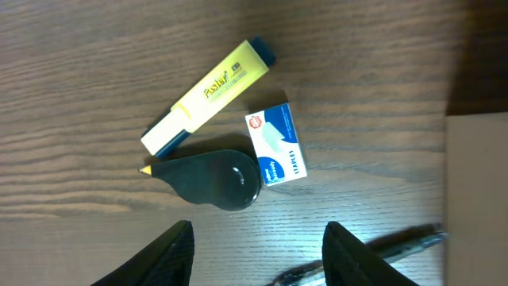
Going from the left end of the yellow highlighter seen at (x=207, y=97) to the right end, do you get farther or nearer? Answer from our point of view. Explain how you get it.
Ends: right (x=266, y=45); left (x=148, y=150)
Axis, left to right (right, down, forward): x=0.76, y=-0.61, z=-0.20
Result: nearer
